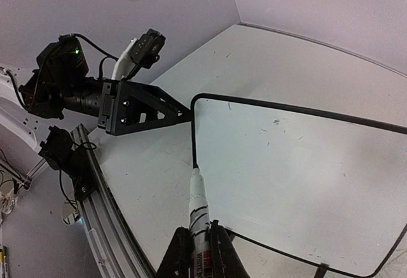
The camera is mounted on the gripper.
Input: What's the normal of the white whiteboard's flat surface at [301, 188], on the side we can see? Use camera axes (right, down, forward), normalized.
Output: [-0.60, 0.34, -0.73]
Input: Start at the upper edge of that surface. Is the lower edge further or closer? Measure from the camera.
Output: further
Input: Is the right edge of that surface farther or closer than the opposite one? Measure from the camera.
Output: closer
